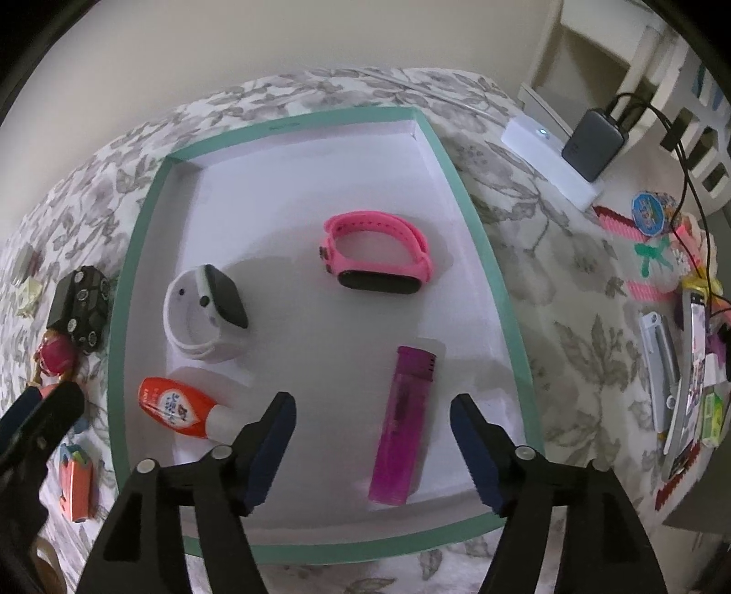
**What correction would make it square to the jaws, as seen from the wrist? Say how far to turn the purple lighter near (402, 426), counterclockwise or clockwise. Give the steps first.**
Ends: upper (417, 348); lower (384, 503)
Axis, lower to upper (right, down, forward): [0.21, -0.91, 0.35]
Fingers: [0.02, -0.17, 0.99]
Result: turn it counterclockwise by 13°

